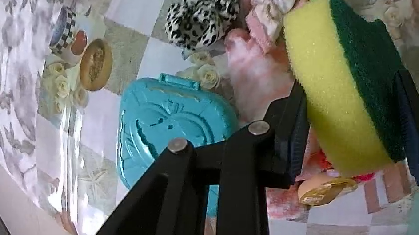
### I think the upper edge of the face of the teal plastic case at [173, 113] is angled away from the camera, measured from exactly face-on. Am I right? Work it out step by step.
Normal (right, down, forward): x=-0.18, y=-0.15, z=-0.97
Result: Yes

